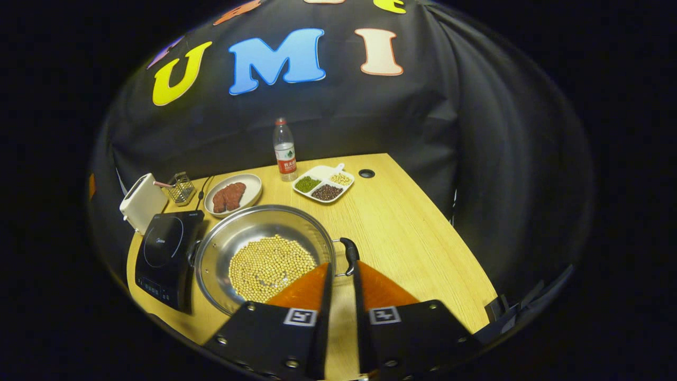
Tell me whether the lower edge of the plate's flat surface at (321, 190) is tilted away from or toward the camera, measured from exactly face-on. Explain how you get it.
Normal (right, down, forward): [-0.05, -0.76, -0.65]
Result: Toward

